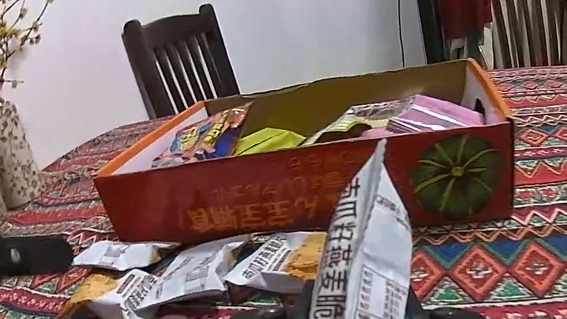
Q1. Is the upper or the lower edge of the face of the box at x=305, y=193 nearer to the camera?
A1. The upper edge.

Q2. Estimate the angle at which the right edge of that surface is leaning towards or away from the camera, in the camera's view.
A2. Towards the camera by 14°.

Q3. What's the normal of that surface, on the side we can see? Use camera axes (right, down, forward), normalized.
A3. (-0.26, 0.42, -0.87)

